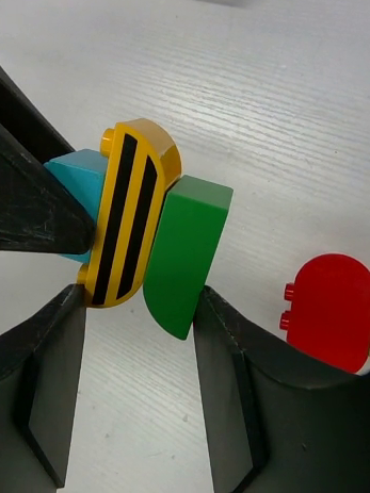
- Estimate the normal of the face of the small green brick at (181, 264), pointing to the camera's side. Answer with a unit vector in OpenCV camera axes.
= (-0.10, 0.33, -0.94)
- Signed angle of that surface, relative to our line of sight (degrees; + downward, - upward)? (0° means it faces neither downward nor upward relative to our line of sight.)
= 22
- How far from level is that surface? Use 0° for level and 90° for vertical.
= 26°
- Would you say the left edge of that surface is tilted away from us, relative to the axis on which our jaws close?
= Yes
